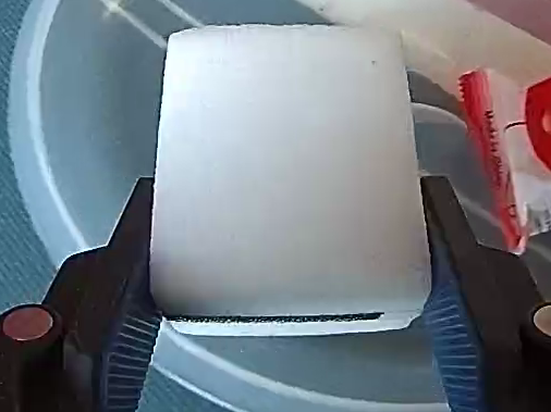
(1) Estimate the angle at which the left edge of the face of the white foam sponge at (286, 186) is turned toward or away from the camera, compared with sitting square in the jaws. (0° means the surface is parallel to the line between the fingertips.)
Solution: 2 degrees toward
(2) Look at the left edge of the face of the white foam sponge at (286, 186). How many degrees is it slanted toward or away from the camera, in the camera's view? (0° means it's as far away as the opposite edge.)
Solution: 3 degrees toward
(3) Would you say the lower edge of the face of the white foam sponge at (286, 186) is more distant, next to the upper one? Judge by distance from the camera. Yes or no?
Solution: no
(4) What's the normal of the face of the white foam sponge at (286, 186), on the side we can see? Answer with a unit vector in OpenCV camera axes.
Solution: (0.03, -0.31, -0.95)
